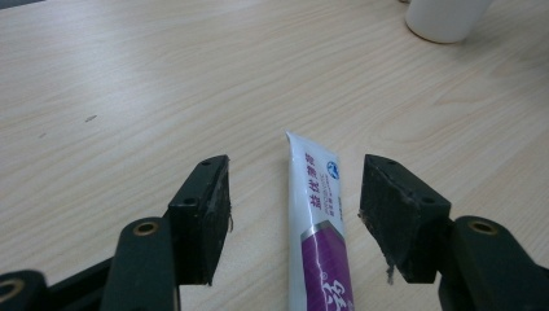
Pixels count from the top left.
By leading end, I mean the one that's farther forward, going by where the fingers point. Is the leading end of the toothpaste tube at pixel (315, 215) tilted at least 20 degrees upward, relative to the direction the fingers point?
yes
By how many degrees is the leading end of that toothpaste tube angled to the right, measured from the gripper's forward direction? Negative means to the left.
2
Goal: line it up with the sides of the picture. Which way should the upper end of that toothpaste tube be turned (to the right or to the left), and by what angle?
turn it right by 3 degrees
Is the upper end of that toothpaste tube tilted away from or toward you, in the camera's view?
away
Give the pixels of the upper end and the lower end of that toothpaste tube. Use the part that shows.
(309, 130) and (320, 310)
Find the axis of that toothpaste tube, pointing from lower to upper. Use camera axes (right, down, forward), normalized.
[0.03, -0.78, 0.63]
